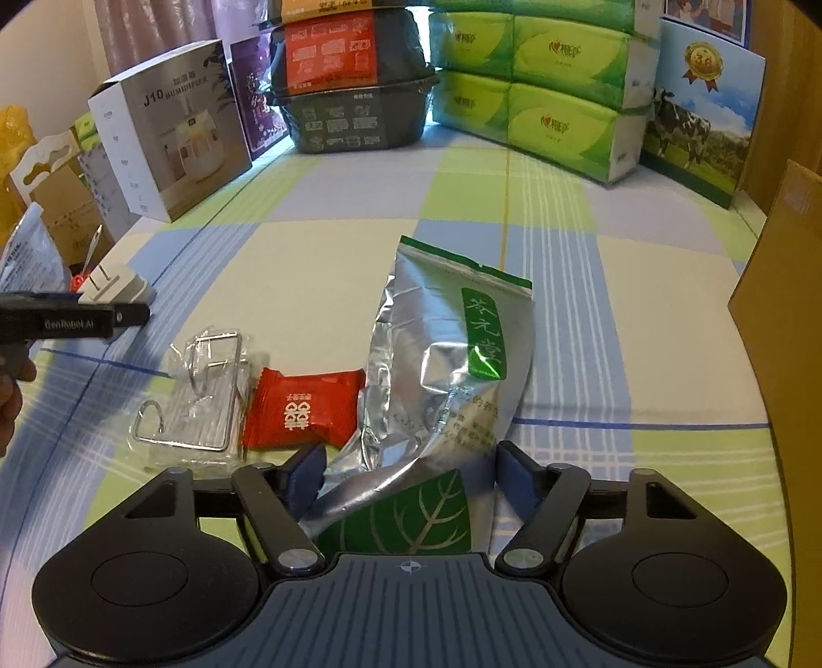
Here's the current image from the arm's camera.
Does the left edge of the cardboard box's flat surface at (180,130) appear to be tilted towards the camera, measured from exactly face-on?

Yes

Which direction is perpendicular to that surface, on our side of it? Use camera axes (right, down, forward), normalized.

[0.86, 0.35, -0.37]

